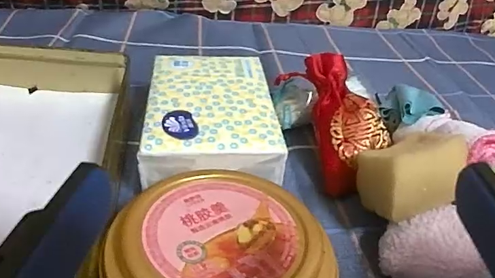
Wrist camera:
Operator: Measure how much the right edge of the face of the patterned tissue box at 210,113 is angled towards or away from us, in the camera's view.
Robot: Away from us by 4°.
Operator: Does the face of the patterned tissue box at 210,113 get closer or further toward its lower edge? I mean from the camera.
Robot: Closer.
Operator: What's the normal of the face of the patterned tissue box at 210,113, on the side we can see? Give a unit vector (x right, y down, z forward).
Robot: (0.09, -0.77, -0.64)
